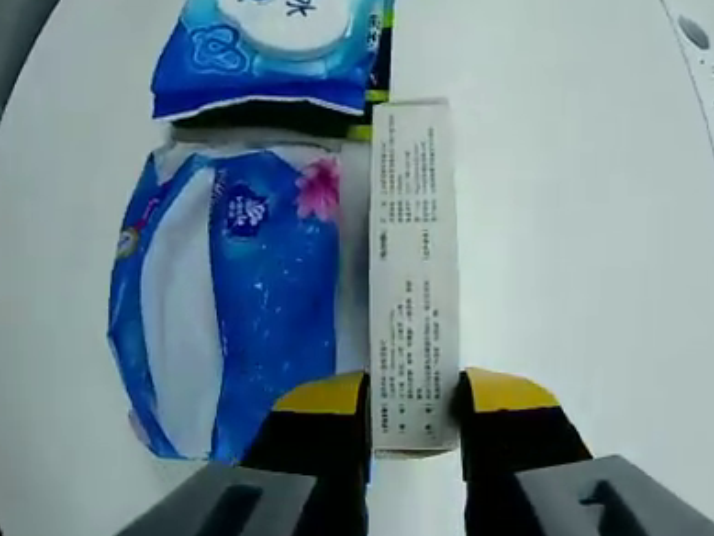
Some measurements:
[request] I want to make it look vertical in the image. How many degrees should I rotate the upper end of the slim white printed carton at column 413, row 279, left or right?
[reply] 0°
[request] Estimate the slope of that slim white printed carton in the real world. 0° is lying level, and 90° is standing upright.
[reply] 2°
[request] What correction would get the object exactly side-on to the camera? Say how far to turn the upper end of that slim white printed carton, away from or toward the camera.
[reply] Turn it toward the camera by 4°
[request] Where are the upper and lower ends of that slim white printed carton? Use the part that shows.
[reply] column 413, row 99 and column 414, row 458
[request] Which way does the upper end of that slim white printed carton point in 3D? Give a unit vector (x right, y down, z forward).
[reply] x=0.02, y=-1.00, z=0.08
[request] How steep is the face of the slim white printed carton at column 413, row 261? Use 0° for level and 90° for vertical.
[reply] 6°
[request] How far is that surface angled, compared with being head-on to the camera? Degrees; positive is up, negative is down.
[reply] 6
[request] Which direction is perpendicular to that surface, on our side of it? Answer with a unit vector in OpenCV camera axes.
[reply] x=-0.14, y=-0.08, z=-0.99
